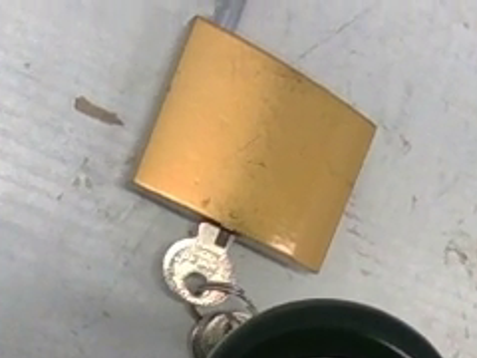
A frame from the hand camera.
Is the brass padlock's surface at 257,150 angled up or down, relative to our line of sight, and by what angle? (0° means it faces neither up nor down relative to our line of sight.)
4° up
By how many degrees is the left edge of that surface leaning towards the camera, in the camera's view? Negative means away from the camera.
20
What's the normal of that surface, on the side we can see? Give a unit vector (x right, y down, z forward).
[0.33, -0.03, -0.94]
